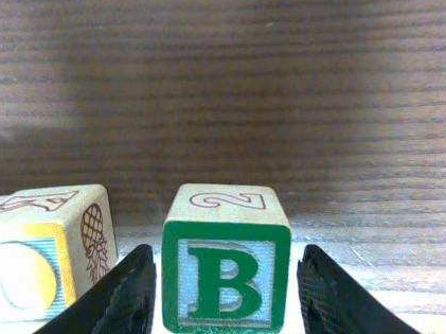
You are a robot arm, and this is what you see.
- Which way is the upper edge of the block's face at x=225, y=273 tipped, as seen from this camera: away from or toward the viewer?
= Toward the viewer
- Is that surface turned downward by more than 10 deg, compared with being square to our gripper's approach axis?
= No
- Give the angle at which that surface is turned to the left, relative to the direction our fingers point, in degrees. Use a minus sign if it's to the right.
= 1
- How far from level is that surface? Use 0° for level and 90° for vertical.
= 3 deg
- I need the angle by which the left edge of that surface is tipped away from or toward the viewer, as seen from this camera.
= Away from the viewer by 1 deg
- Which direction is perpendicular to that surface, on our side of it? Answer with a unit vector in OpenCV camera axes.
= x=-0.02, y=0.19, z=-0.98
